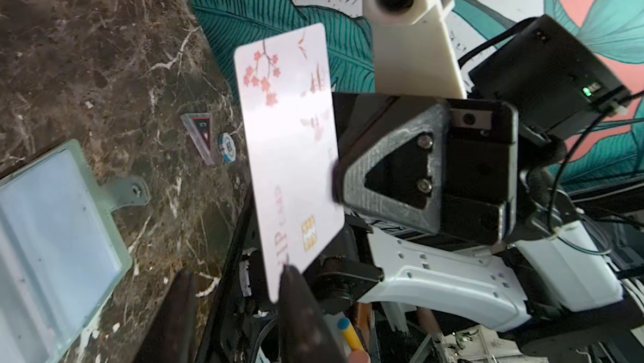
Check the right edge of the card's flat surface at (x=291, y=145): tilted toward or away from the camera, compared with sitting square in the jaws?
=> Away from the camera
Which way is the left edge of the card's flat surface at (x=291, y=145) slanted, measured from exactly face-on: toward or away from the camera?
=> Toward the camera
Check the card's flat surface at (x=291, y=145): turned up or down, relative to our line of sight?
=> Down
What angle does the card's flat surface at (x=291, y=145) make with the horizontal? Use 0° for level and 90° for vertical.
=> 32°
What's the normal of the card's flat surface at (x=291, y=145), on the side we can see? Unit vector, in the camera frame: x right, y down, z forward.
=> x=0.85, y=0.17, z=-0.50
